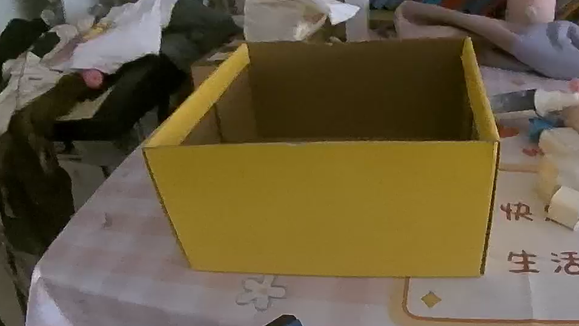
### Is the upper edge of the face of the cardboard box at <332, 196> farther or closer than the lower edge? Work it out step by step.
Normal (right, down, forward): x=-0.22, y=0.56, z=-0.80
Result: closer

